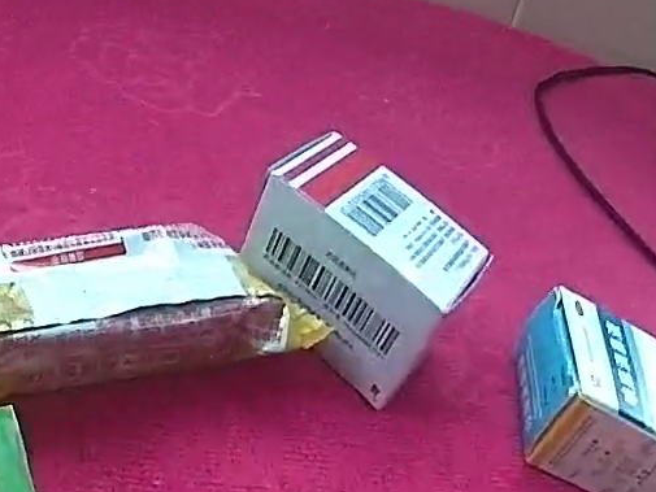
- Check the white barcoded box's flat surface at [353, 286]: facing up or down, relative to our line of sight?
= Down.
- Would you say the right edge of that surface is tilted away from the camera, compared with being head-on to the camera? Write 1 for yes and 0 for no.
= 0
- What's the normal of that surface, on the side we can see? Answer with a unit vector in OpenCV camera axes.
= x=-0.47, y=0.36, z=-0.80
